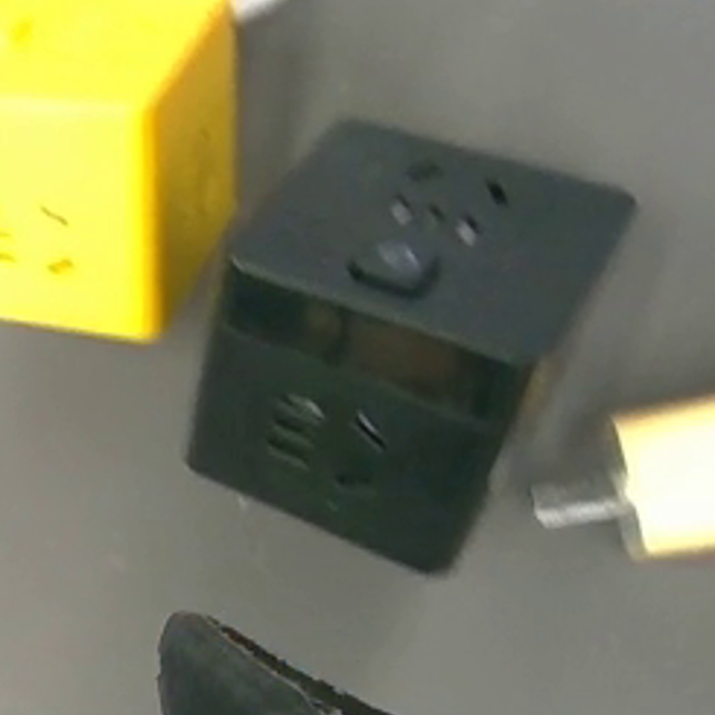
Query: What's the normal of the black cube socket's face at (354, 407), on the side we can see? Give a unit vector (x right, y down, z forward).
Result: [-0.36, 0.52, -0.77]
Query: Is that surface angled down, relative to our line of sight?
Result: yes
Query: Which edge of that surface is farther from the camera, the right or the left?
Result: the left edge
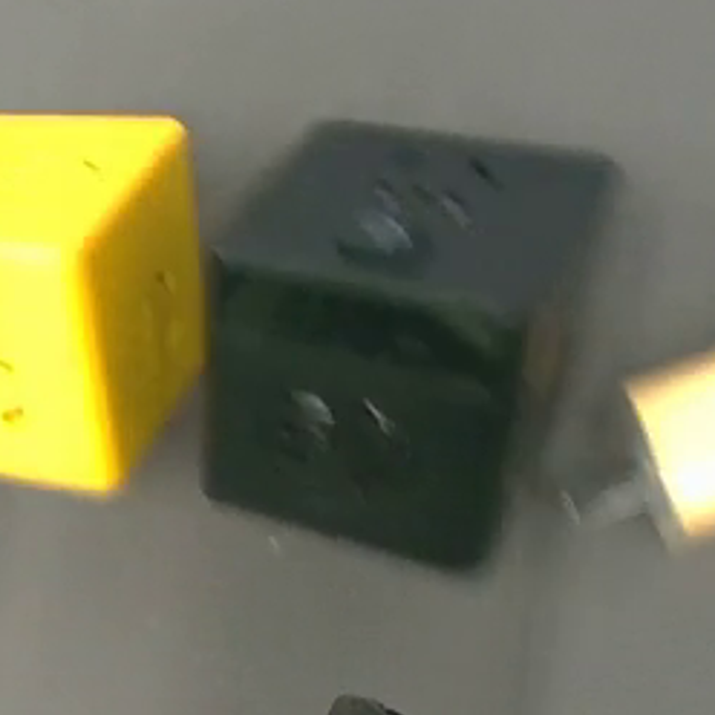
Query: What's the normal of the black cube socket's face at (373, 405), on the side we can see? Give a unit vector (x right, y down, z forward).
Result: [-0.33, 0.47, -0.82]
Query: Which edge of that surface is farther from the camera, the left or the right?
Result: the left edge
